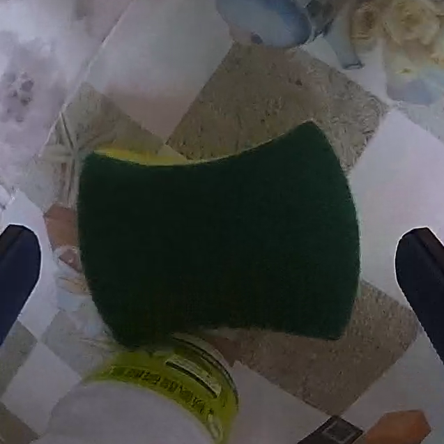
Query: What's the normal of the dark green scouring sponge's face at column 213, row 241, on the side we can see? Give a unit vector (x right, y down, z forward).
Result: (-0.20, 0.21, -0.96)
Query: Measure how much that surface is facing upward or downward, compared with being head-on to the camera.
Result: 15 degrees downward.
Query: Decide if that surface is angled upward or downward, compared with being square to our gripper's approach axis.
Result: Upward.
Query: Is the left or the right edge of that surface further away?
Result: The left edge.
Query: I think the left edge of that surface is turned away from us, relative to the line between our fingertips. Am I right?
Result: Yes.
